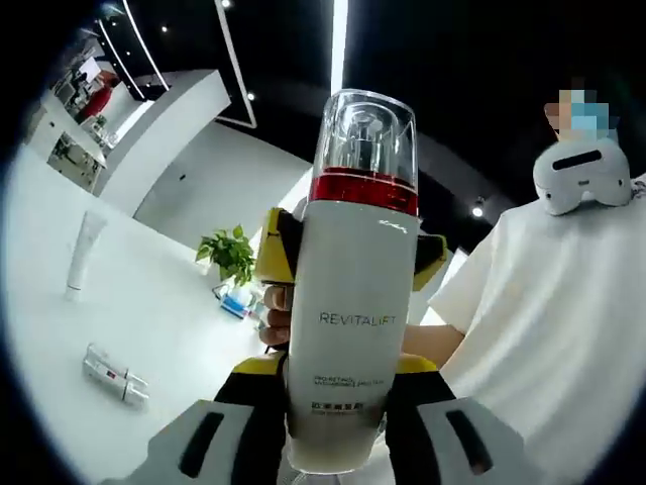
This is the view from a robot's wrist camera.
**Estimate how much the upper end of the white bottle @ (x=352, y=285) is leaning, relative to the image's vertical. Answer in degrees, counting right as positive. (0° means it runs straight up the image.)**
6

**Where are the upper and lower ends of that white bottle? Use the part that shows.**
(x=367, y=91) and (x=324, y=475)

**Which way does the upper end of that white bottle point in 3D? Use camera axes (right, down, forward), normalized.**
(0.10, -0.99, 0.03)

